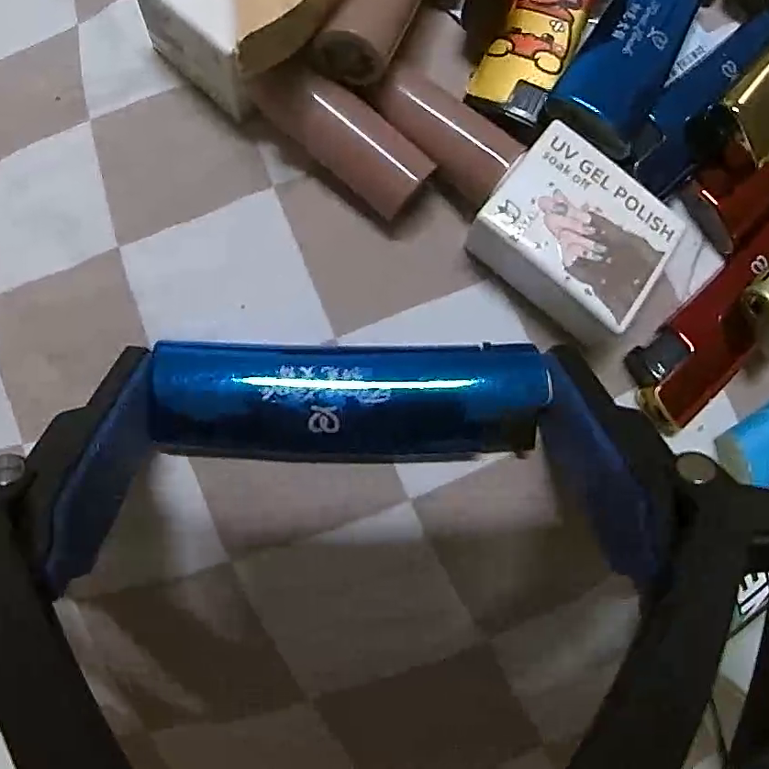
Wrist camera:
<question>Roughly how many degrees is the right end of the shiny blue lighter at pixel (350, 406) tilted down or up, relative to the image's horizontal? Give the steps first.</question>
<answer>Ends: right (551, 395); left (149, 400)
Result: up by 1 degree</answer>
